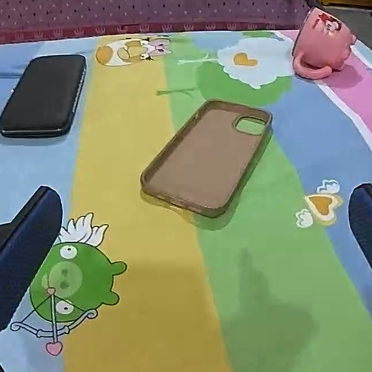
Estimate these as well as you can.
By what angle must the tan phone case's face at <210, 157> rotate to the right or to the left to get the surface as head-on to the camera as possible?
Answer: Turn it 3 deg left
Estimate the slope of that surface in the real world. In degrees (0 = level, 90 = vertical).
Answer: 2 deg
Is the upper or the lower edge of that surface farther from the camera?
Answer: Upper
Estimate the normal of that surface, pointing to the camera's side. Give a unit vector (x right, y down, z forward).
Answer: [-0.01, -0.71, -0.71]
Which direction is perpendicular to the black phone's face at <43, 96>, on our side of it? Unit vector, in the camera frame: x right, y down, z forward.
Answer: [0.04, -0.66, -0.75]
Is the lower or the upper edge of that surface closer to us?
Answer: Lower
